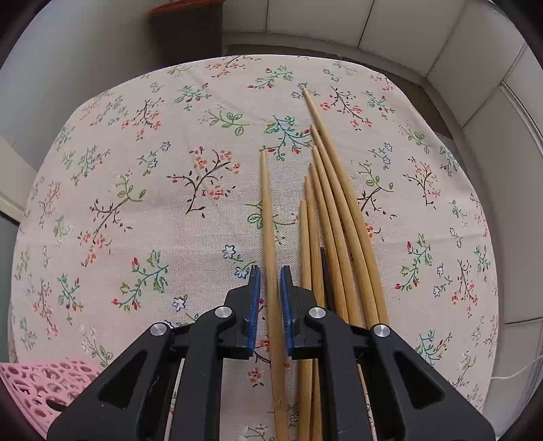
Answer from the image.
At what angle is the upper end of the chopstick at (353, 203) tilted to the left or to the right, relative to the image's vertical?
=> Left by 19 degrees.
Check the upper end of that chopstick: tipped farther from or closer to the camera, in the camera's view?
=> Farther.
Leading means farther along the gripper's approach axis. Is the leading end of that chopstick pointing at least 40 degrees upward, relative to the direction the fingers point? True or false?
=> True.
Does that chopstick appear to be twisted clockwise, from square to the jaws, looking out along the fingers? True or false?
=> False.
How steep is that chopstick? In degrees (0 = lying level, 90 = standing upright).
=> 0 degrees.
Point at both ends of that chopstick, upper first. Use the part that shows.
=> (301, 89) and (384, 325)
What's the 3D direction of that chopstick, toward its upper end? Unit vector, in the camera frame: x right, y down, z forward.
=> x=-0.21, y=-0.93, z=0.31
